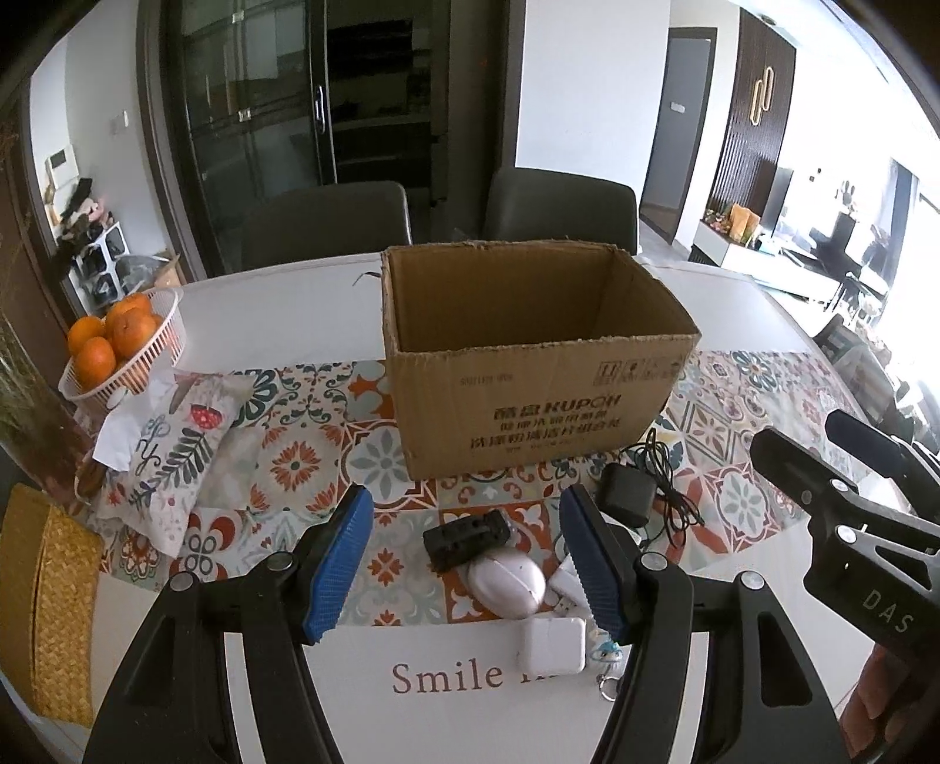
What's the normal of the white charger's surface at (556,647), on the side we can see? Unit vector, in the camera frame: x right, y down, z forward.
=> (-0.02, -0.68, -0.74)
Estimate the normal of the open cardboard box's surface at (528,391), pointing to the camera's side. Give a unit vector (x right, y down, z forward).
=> (0.18, 0.73, -0.66)
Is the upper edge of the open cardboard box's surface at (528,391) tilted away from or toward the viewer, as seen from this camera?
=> toward the viewer
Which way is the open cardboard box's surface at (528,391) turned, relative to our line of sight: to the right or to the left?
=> to the right
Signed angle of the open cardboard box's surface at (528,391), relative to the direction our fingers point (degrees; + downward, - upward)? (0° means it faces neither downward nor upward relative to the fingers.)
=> 35
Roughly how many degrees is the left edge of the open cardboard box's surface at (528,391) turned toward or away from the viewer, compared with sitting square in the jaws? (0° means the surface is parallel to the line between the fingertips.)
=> toward the viewer by 10 degrees
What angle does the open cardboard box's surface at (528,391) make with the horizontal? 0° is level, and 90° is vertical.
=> 89 degrees
